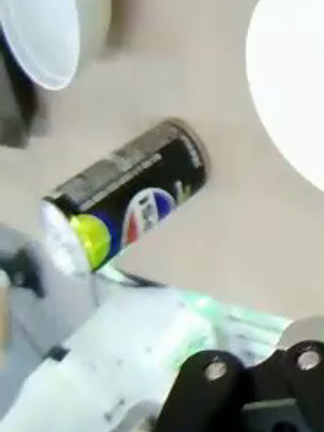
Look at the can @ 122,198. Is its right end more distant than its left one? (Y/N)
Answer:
Y
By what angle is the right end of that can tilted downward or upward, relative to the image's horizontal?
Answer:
36 degrees up
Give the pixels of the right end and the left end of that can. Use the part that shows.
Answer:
199,144 and 48,253
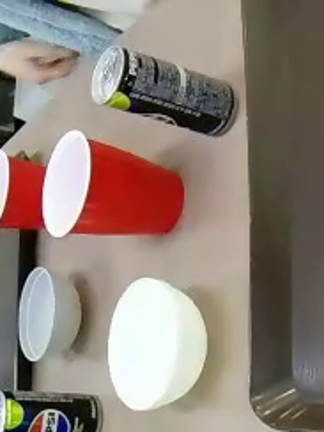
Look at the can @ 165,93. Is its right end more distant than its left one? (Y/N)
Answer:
Y
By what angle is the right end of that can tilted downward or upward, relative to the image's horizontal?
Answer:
18 degrees down
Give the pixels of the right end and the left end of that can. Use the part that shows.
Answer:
234,117 and 94,71
